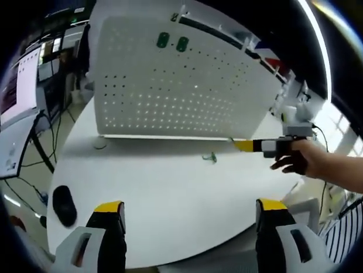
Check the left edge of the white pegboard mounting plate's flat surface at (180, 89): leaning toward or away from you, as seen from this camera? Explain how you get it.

Normal (right, down, forward): [0.27, 0.64, -0.72]
Result: Toward me

